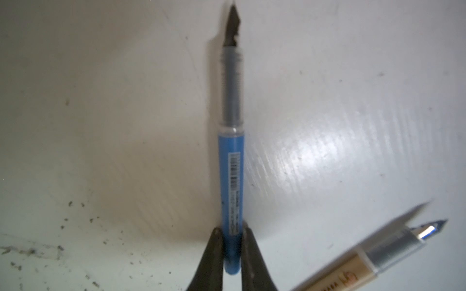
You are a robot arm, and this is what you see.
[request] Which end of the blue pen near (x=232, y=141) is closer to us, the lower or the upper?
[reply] the upper end
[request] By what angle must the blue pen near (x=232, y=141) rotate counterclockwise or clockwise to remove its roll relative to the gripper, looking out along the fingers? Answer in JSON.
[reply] {"turn": "none", "degrees": 0}
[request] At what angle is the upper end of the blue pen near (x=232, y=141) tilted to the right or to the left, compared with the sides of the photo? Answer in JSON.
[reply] {"direction": "none", "degrees": 0}
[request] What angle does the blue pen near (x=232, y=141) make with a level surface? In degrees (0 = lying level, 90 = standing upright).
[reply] 6 deg
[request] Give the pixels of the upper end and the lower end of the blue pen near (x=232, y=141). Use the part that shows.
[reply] (x=231, y=4) and (x=232, y=274)
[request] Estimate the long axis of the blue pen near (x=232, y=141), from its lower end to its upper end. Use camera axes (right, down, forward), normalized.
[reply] [0.00, -0.97, -0.24]
